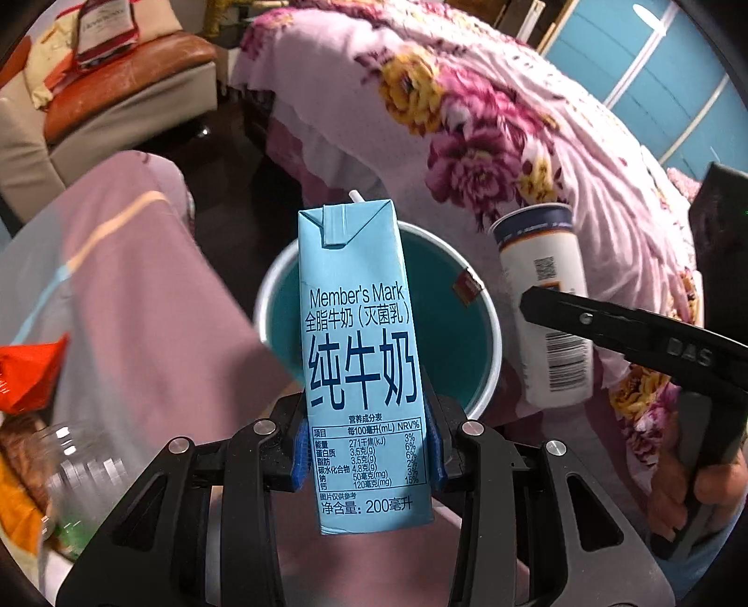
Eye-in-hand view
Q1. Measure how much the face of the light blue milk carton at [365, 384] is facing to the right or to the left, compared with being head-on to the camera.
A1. 0°

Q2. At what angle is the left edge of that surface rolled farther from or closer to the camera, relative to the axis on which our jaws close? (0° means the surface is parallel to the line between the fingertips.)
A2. 1° farther

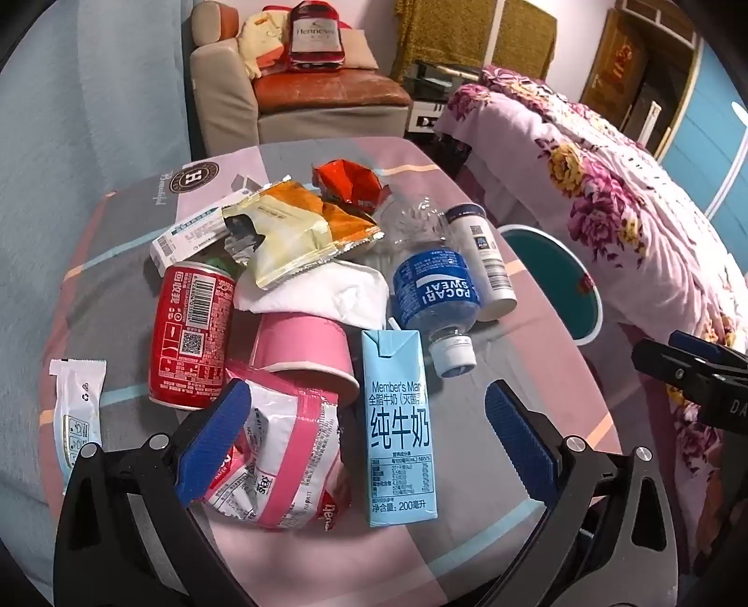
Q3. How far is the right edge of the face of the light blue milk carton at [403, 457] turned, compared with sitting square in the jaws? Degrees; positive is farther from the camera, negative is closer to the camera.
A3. 6

